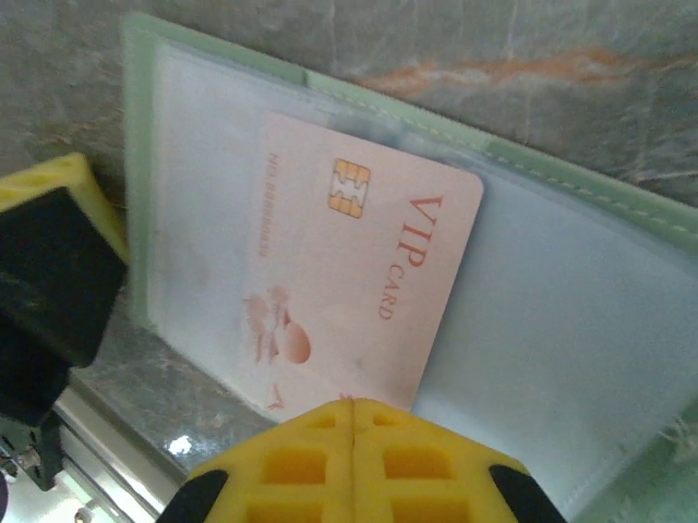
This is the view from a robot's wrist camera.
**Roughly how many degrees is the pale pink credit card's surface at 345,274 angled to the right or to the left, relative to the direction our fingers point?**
Left by 31 deg

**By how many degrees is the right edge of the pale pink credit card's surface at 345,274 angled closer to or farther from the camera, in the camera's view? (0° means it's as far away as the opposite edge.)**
Closer by 34 deg

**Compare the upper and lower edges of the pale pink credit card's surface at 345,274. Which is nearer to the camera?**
Upper

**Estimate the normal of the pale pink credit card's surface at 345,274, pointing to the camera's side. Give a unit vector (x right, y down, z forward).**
(-0.52, 0.29, -0.80)

